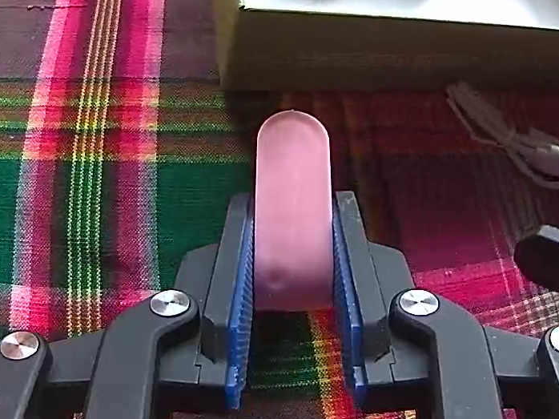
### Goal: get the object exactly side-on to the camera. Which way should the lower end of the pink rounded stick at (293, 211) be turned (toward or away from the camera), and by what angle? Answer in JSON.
{"turn": "away", "degrees": 16}

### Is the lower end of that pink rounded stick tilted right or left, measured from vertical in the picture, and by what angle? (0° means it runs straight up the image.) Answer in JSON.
{"direction": "left", "degrees": 1}

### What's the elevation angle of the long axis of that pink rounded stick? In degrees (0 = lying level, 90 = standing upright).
6°

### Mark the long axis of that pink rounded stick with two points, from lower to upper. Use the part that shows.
(291, 311) and (294, 110)

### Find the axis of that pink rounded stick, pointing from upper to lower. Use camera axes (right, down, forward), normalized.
x=-0.02, y=0.96, z=-0.27

